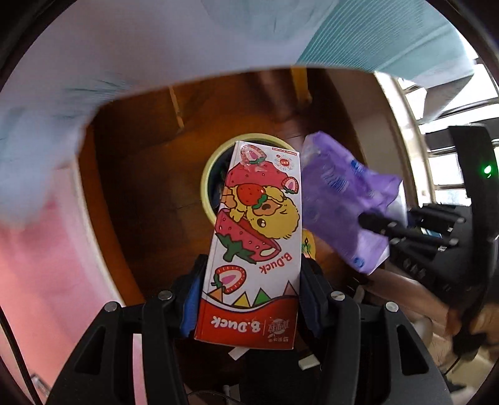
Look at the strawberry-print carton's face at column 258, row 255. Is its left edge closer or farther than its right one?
Closer
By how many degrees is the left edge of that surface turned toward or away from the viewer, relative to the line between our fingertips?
5° toward
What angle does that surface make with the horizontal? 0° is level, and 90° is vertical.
30°
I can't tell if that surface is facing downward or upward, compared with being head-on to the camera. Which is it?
Up
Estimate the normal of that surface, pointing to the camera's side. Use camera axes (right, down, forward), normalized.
(0.10, -0.50, -0.86)
